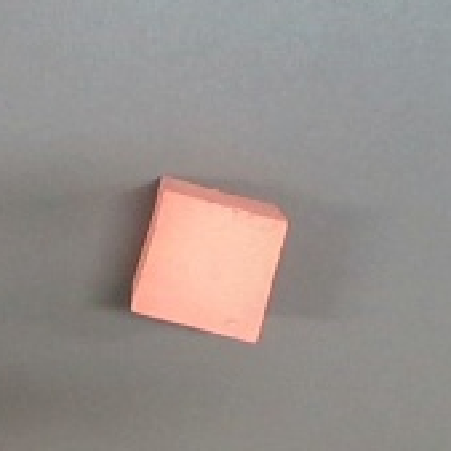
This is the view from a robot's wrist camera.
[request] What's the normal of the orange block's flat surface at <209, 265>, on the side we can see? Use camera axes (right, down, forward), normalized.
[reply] x=0.05, y=0.16, z=-0.99
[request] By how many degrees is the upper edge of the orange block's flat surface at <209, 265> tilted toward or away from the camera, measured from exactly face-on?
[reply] toward by 11°
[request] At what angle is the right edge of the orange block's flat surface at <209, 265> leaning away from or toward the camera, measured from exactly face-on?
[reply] away by 2°
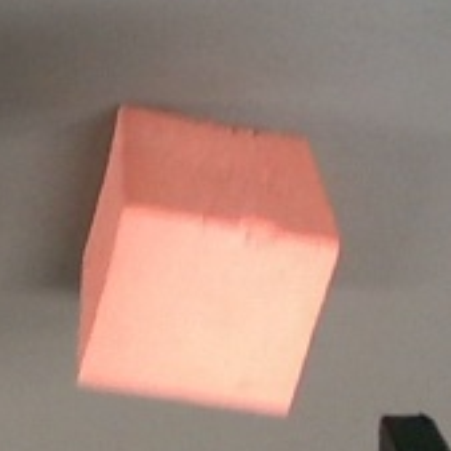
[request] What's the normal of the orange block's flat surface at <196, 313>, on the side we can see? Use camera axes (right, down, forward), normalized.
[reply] x=0.08, y=0.54, z=-0.84
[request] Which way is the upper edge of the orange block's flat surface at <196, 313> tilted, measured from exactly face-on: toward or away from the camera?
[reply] toward
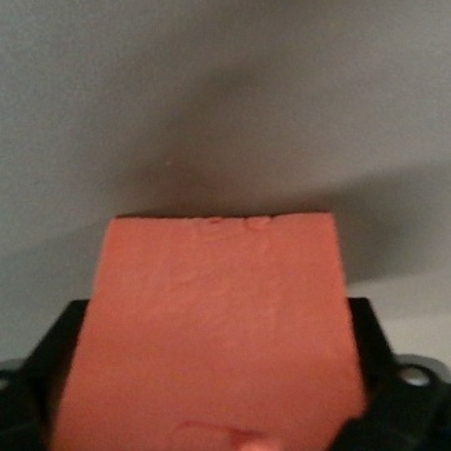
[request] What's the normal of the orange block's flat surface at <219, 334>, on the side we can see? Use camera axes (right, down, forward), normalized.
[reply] x=-0.03, y=-0.69, z=-0.72
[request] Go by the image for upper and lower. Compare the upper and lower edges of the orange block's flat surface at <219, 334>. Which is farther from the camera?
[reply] upper
